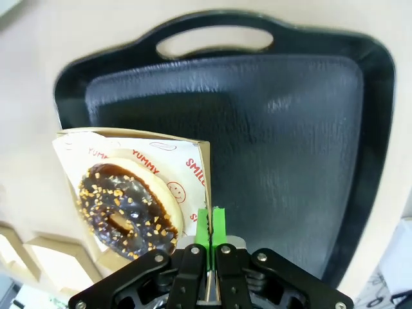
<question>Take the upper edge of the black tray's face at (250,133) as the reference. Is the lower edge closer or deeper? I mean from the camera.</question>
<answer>deeper</answer>
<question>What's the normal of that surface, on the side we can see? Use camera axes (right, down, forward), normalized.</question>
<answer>[-0.11, 0.43, -0.90]</answer>
